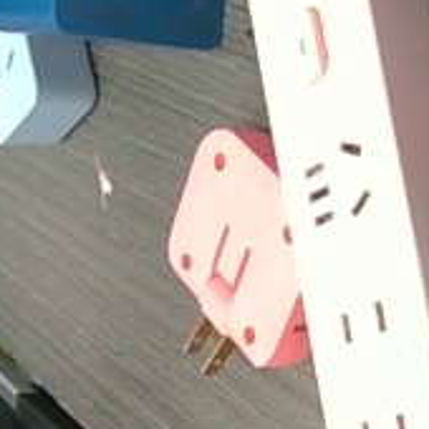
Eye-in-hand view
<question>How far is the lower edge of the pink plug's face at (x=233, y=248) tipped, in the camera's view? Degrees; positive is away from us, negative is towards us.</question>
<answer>2</answer>
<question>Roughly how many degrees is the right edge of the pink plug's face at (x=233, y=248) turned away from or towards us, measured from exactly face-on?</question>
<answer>54 degrees towards us.</answer>
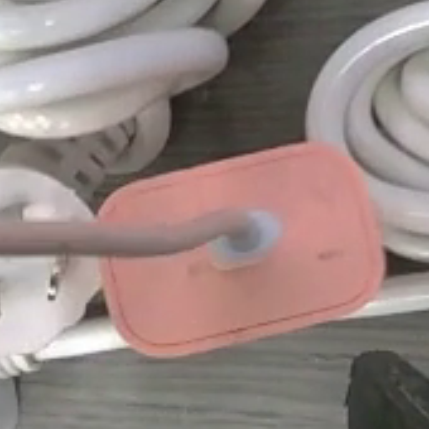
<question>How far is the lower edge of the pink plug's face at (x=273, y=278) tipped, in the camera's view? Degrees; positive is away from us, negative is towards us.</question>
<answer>-4</answer>
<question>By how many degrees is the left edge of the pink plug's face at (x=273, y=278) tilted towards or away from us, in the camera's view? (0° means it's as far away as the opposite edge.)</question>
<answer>11 degrees towards us.</answer>
